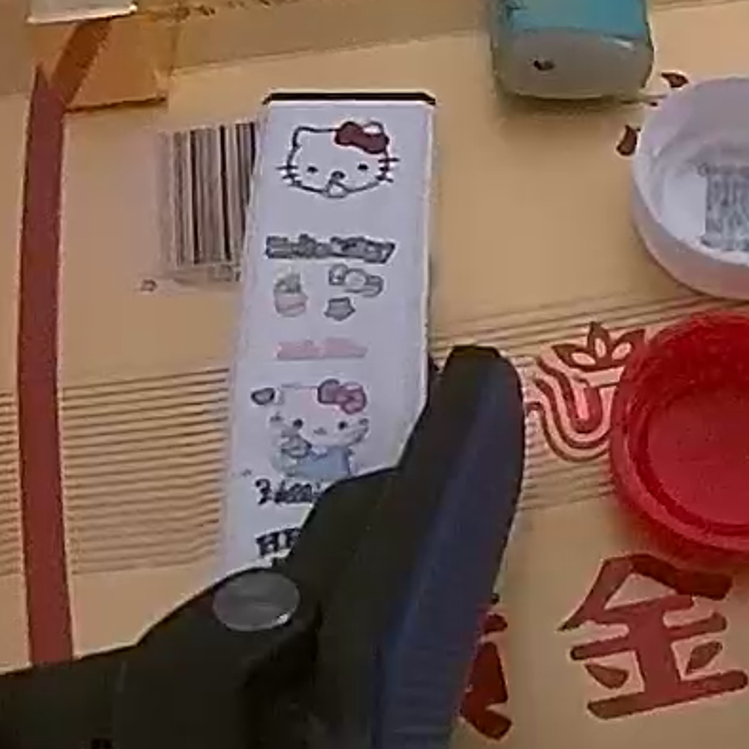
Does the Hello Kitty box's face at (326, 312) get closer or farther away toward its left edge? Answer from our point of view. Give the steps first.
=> Normal (right, down, forward): [-0.11, -0.37, -0.92]
Result: farther away
